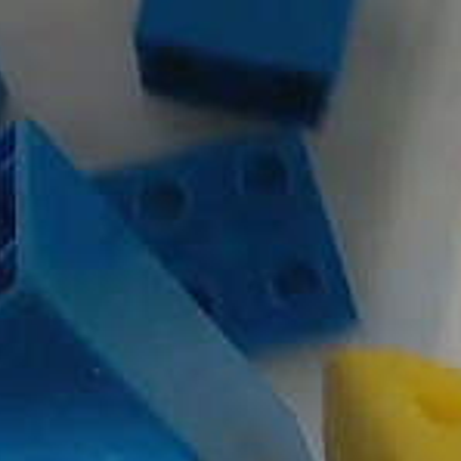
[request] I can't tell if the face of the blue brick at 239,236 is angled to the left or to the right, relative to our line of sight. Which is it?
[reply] to the right
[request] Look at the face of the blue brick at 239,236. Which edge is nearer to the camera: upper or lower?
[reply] the lower edge
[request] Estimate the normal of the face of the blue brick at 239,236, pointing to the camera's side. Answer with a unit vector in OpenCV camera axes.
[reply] x=0.16, y=-0.18, z=-0.97
